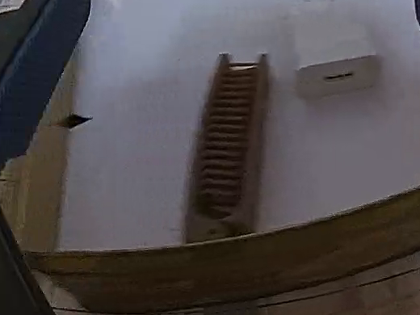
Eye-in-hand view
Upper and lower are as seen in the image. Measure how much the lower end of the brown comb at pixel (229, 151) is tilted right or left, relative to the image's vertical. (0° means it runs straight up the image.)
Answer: left by 7 degrees
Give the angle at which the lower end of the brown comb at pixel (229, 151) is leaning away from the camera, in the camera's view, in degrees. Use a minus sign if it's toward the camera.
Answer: -37
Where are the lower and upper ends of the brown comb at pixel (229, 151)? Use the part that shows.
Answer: (217, 248) and (241, 53)
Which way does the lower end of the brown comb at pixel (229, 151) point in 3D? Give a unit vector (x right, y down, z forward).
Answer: [-0.12, 0.82, -0.57]
